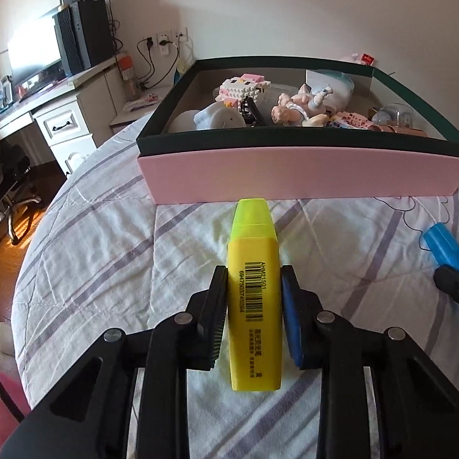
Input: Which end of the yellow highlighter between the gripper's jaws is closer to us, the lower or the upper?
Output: The lower end.
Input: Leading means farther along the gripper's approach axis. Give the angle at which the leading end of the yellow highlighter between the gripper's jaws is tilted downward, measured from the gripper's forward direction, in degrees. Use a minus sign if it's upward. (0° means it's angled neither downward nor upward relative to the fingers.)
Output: -42
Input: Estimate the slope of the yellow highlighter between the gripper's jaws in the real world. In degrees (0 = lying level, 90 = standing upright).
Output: 9 deg.
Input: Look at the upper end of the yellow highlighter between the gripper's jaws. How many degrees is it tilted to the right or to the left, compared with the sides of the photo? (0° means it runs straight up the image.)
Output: 1 deg to the left.
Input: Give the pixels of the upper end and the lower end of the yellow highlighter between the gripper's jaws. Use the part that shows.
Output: column 253, row 198 and column 255, row 390
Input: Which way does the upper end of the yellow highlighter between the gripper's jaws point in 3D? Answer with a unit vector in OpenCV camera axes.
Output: [0.04, -0.88, 0.47]
